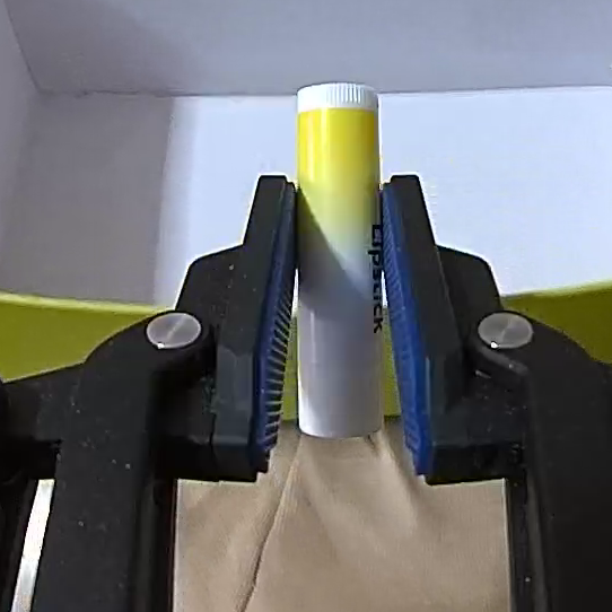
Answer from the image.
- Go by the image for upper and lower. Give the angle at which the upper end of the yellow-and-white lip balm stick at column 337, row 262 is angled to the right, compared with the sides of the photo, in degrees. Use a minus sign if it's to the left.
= -1
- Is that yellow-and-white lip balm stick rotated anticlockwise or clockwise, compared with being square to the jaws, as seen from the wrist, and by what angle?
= 1° anticlockwise
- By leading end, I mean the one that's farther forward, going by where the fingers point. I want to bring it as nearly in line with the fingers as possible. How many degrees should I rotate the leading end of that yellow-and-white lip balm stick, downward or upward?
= turn it 64° down
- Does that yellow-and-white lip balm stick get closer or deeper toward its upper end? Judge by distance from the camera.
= closer
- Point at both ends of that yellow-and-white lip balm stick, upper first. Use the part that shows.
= column 335, row 83 and column 340, row 439
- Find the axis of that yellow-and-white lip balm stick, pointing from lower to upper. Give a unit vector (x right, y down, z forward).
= x=-0.01, y=-0.97, z=-0.23
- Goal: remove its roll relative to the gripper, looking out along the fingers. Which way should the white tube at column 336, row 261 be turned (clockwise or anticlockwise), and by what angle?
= turn it 1° clockwise
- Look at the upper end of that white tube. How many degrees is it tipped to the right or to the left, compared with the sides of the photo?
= 1° left
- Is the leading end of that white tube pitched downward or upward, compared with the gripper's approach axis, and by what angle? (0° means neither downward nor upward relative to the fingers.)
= 64° up
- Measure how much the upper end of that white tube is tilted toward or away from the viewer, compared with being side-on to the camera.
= 10° toward
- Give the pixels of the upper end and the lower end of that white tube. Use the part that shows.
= column 334, row 84 and column 339, row 437
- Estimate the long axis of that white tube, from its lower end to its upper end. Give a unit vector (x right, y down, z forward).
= x=-0.01, y=-0.97, z=-0.23
